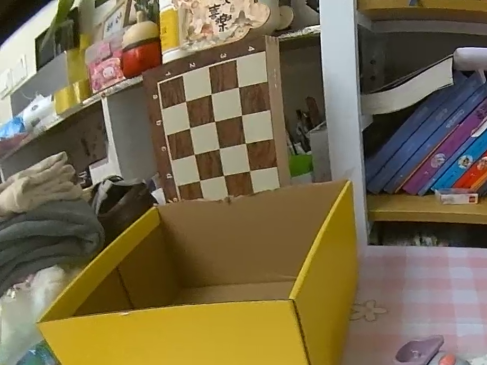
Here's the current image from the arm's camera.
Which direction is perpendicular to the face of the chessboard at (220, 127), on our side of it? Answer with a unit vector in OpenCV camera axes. (-0.34, 0.29, -0.89)
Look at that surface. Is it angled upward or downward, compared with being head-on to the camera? Down.
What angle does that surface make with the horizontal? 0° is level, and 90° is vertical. 90 deg.
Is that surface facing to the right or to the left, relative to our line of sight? Left.
